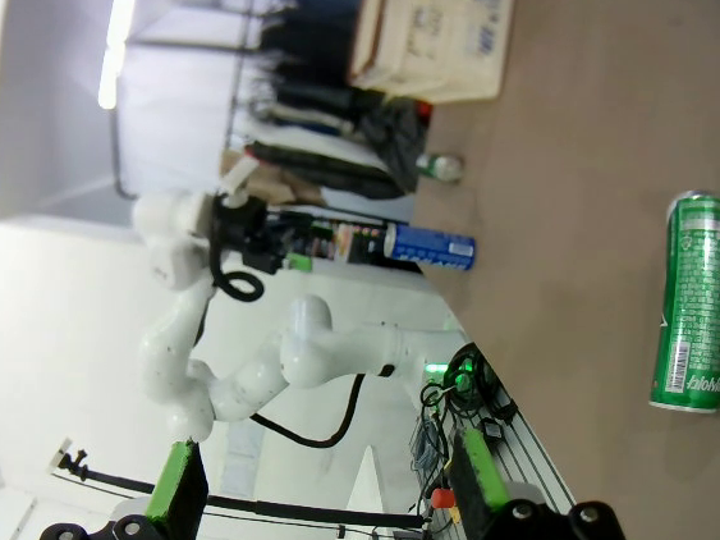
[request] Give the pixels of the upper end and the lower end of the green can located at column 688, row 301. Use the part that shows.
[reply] column 687, row 191 and column 678, row 410
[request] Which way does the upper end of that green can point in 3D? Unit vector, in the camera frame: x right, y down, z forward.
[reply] (0.14, -0.98, 0.16)
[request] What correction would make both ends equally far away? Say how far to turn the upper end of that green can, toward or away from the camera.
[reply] turn it 10° toward the camera
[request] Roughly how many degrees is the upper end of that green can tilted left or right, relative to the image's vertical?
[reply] 2° right
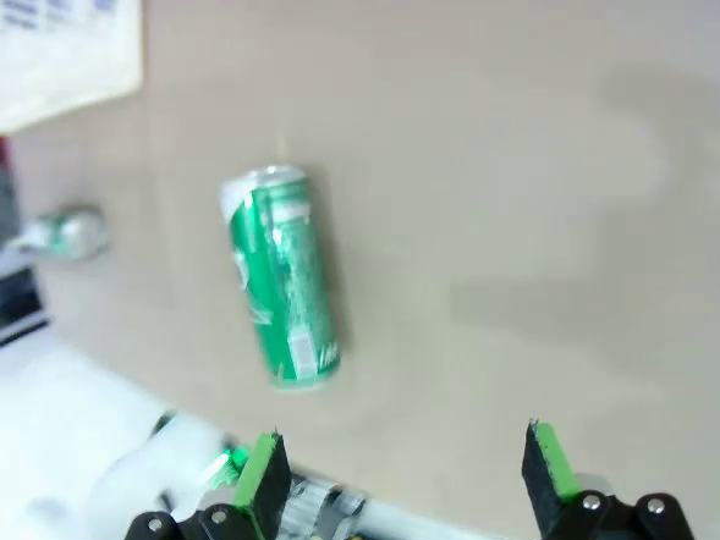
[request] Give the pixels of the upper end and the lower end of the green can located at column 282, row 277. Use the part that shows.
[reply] column 258, row 169 and column 310, row 385
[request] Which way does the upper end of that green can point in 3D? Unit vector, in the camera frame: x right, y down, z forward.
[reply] (-0.17, -0.94, -0.29)
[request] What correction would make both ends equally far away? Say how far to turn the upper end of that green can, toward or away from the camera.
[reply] turn it 17° away from the camera
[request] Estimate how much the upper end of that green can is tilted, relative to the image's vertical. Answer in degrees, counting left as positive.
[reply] 13
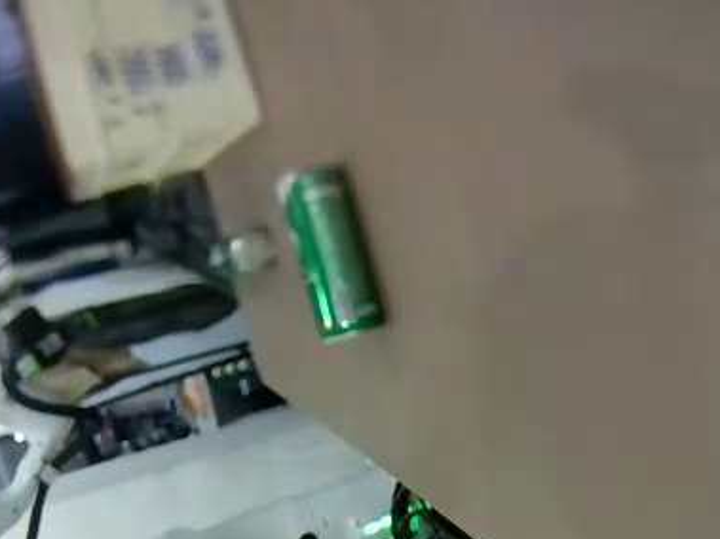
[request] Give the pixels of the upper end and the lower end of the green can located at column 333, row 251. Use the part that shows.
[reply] column 311, row 168 and column 353, row 335
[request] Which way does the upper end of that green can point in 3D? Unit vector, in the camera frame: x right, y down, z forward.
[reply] (-0.23, -0.97, -0.01)
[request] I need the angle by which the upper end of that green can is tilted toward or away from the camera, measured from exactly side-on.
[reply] 1° away from the camera
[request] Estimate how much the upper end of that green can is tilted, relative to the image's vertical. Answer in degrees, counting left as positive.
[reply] 14
